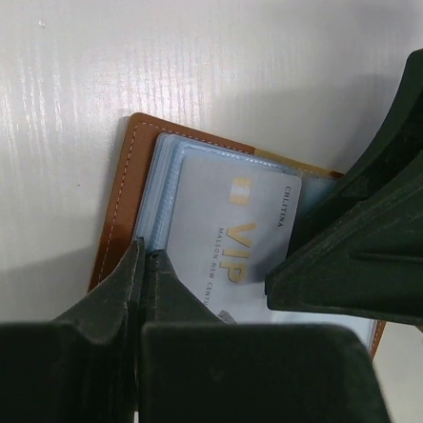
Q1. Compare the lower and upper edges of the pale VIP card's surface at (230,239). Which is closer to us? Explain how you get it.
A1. Normal (right, down, forward): (0.34, 0.16, -0.93)
Result: Upper

